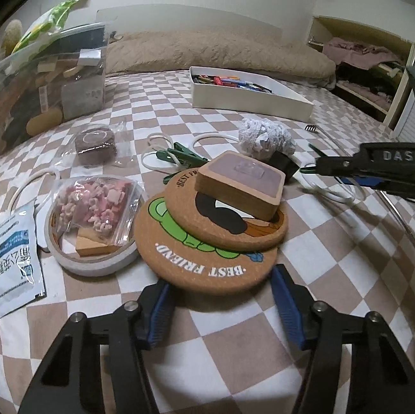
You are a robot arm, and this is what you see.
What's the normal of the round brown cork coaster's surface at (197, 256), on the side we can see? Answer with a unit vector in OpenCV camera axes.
(0.20, -0.76, -0.62)

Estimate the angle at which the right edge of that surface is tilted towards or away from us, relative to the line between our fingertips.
away from us by 14 degrees

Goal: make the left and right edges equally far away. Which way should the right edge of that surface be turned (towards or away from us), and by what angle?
turn it towards us by 11 degrees

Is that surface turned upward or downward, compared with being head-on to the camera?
upward

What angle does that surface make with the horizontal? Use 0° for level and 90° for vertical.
9 degrees

